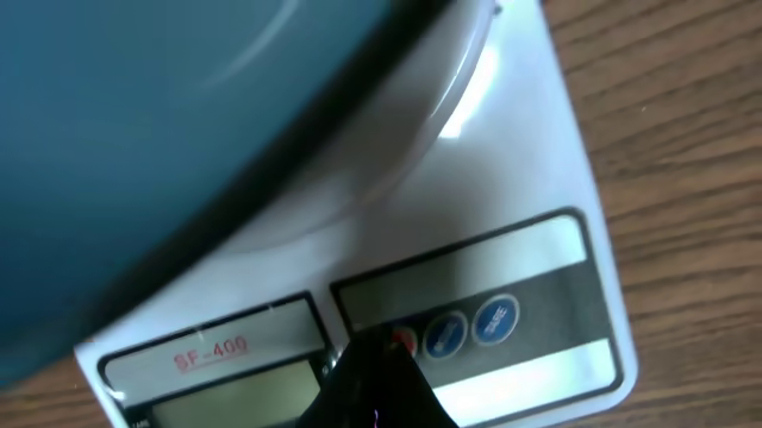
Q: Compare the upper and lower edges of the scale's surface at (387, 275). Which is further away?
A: Lower
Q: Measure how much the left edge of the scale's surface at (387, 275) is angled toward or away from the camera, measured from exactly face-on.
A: 2° away
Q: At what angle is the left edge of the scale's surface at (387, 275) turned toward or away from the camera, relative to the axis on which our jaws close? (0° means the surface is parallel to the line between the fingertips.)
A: 2° away
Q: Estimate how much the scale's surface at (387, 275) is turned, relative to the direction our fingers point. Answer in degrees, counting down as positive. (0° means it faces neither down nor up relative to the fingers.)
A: -16
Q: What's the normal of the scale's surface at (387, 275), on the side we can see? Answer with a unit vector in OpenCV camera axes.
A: [-0.04, 0.17, -0.98]
